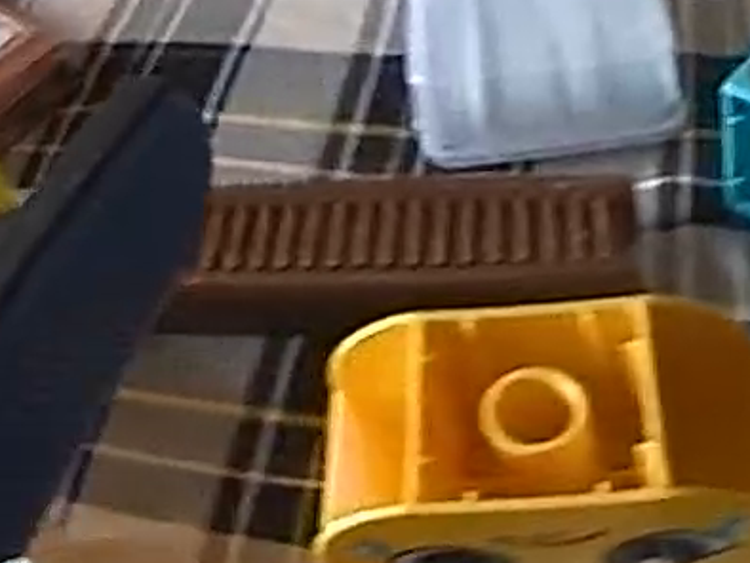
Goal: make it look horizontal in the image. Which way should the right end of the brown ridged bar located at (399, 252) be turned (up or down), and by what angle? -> turn it 5 degrees down
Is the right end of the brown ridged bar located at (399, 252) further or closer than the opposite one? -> closer
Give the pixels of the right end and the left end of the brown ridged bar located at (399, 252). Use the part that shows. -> (644, 225) and (155, 265)
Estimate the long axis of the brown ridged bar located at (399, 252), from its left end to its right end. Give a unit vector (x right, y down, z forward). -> (0.97, -0.09, -0.24)
